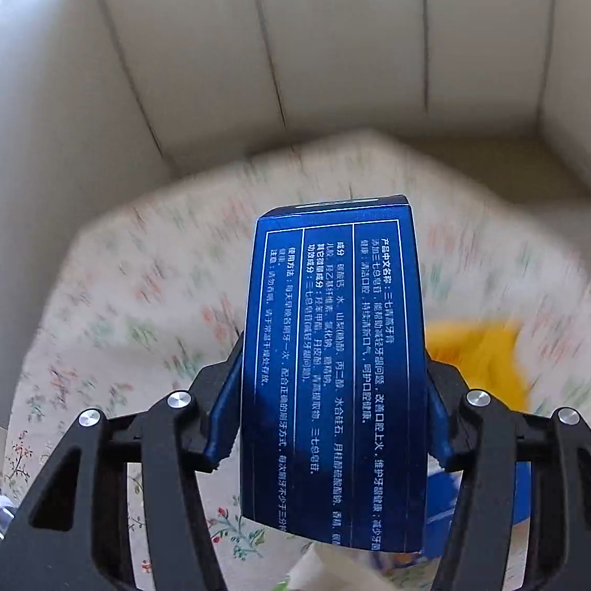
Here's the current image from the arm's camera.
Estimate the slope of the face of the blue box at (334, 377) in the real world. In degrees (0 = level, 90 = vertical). 18°.
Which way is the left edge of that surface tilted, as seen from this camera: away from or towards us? Away from us.
